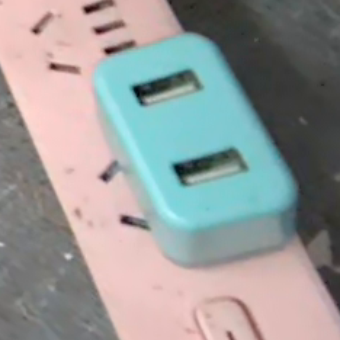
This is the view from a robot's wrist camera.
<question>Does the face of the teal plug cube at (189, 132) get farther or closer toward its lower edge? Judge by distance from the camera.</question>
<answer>closer</answer>
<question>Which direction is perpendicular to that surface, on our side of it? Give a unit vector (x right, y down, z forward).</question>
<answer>[0.04, -0.22, -0.98]</answer>
